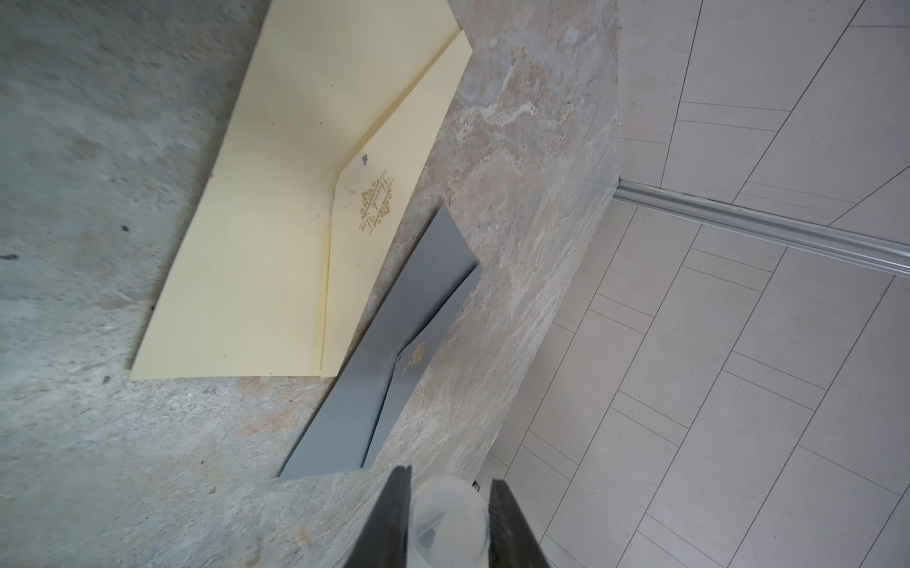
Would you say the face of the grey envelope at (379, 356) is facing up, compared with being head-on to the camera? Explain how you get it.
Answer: Normal (right, down, forward): x=0.78, y=0.38, z=-0.49
Result: nope
